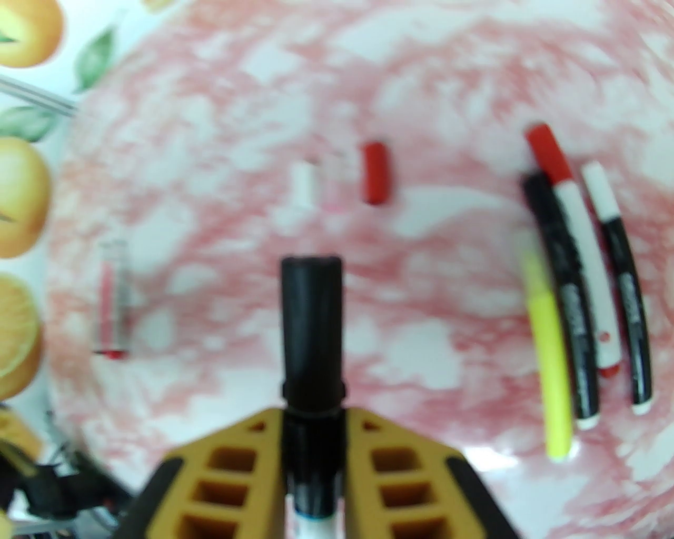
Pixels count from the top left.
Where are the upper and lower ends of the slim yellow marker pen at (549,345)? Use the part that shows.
(522,229) and (558,460)

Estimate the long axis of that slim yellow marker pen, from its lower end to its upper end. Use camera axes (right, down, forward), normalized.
(-0.17, -0.96, 0.24)

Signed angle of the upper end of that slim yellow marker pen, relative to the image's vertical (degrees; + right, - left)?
-9

